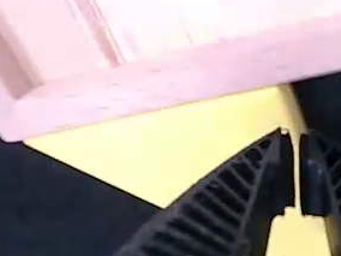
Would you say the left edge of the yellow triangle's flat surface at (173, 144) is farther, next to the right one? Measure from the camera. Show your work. Normal (right, down, forward): x=-0.27, y=0.58, z=-0.77
Result: yes
